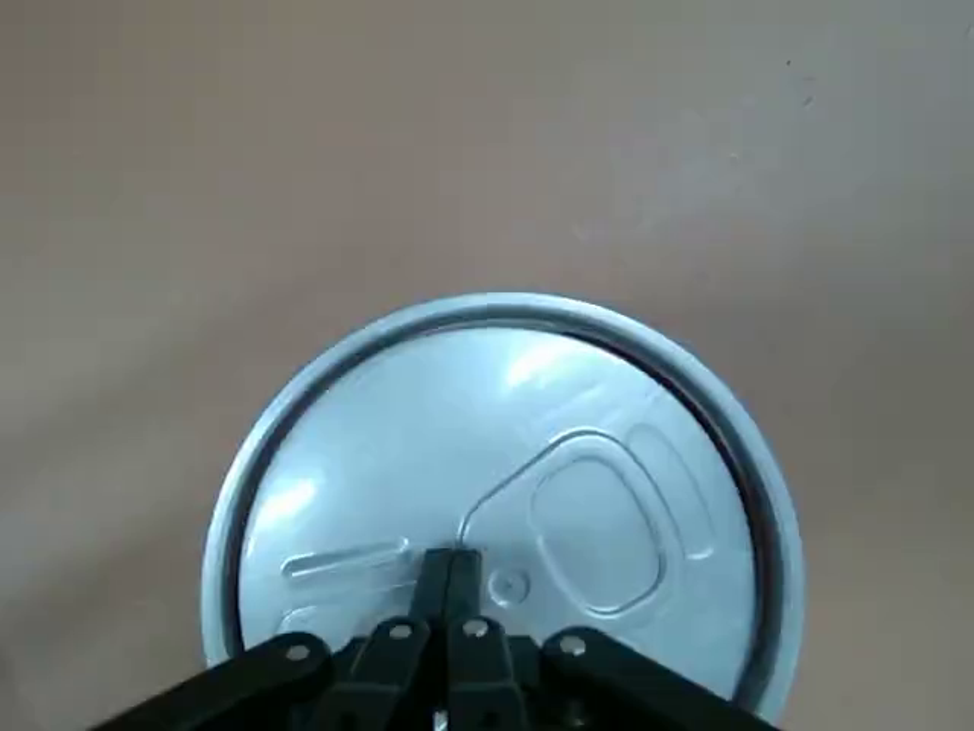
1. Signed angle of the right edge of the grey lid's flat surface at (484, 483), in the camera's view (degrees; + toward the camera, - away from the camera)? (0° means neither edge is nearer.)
-2
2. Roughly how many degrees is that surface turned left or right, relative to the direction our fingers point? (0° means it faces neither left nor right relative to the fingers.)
3 deg right
